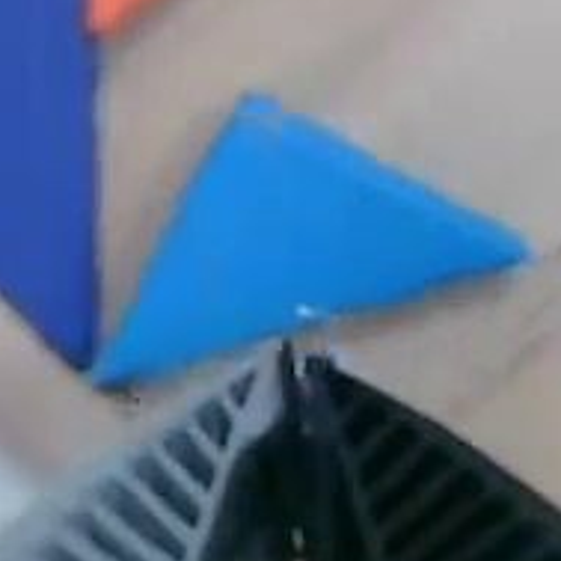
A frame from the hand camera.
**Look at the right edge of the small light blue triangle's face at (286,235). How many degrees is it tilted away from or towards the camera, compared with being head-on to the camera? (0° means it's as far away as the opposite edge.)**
Towards the camera by 5 degrees

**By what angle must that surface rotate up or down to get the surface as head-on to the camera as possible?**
Turn it up by 12 degrees

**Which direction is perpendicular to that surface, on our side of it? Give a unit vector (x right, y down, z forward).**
[-0.10, 0.24, -0.97]

